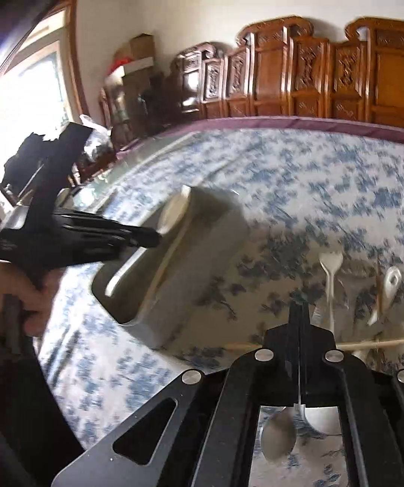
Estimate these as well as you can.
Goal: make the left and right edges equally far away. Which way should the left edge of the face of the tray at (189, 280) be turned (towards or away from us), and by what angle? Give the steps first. Normal (right, down, forward): x=0.71, y=0.24, z=-0.66
Result: turn it 46 deg away from us
